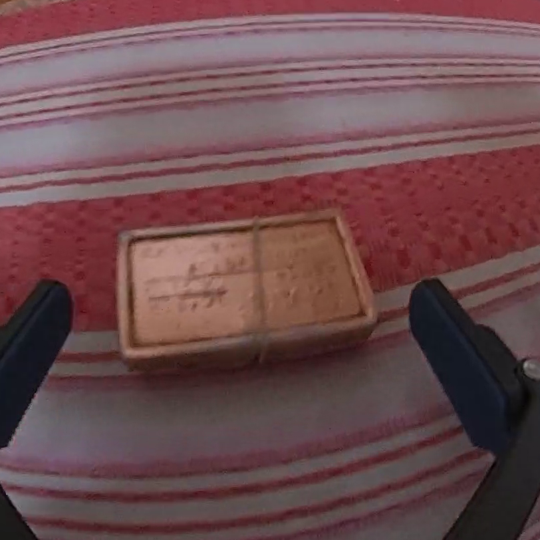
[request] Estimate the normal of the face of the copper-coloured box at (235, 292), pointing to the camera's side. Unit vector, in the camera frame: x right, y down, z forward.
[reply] x=0.10, y=-0.42, z=-0.90
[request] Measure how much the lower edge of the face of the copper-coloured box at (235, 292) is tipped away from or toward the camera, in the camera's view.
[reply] 22° toward the camera
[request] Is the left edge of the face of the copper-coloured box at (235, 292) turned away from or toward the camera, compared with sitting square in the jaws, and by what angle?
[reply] 1° toward the camera
